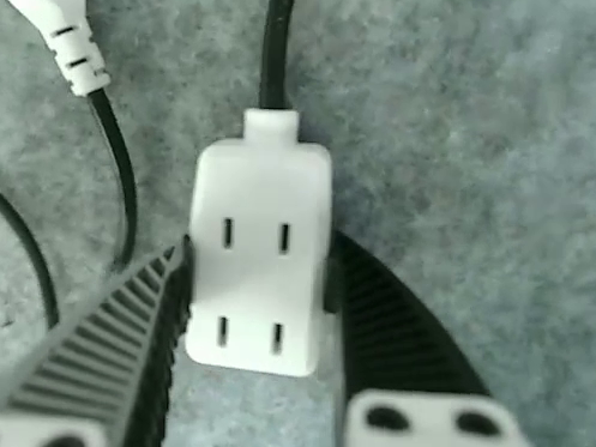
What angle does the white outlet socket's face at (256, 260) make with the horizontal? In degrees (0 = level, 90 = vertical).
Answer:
9 degrees
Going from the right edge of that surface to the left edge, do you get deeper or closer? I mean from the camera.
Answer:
deeper
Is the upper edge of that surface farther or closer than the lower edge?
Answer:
closer
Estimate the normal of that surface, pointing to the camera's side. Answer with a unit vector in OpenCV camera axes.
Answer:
[-0.08, 0.20, -0.98]
